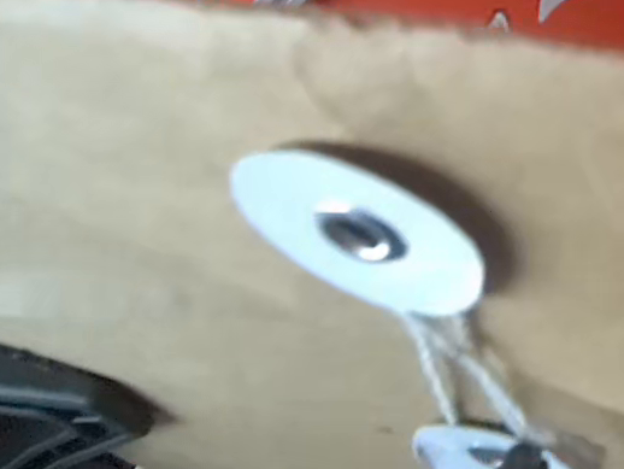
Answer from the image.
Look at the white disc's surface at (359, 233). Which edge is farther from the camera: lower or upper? Lower
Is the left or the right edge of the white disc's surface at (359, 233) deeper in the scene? Left
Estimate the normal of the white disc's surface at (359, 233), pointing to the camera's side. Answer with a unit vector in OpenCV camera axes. (-0.44, 0.79, -0.43)
